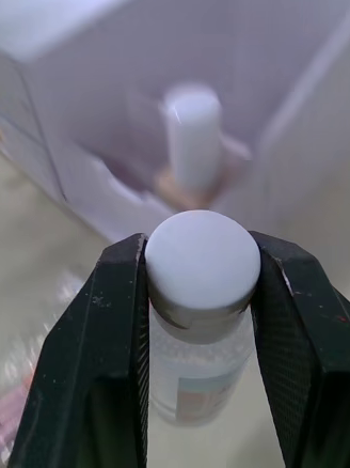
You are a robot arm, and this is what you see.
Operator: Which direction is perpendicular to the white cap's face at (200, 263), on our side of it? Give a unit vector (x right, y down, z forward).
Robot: x=-0.02, y=-0.54, z=-0.84
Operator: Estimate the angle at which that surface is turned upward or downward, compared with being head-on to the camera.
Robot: 29° upward.
